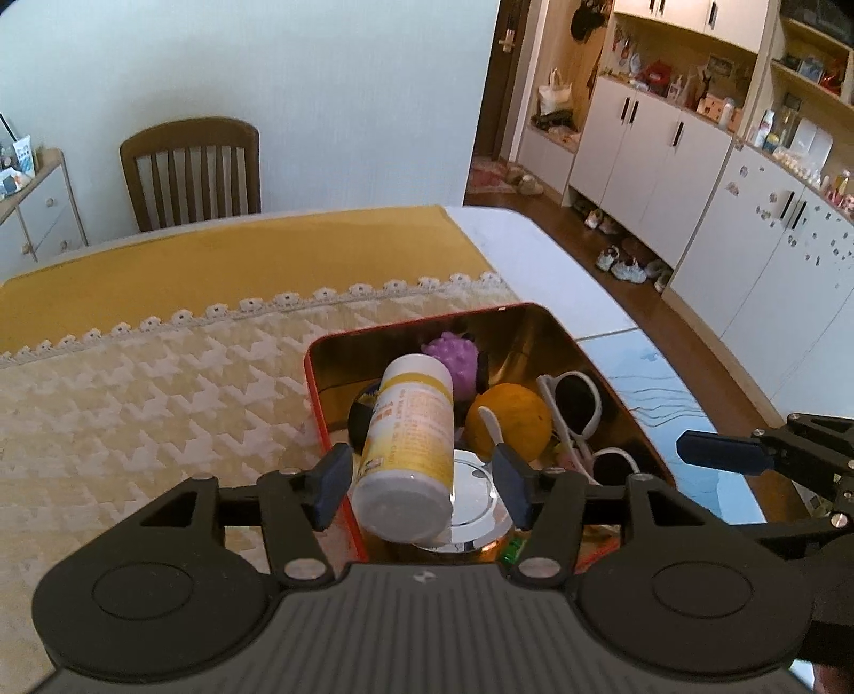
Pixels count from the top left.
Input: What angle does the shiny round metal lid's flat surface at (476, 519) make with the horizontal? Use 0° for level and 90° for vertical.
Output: 2°
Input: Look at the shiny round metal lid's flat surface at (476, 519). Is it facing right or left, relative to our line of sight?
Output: right
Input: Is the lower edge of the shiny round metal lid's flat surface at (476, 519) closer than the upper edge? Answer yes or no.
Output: yes
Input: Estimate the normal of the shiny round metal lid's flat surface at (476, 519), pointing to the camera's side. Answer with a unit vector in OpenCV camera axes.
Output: x=0.16, y=-0.71, z=-0.69
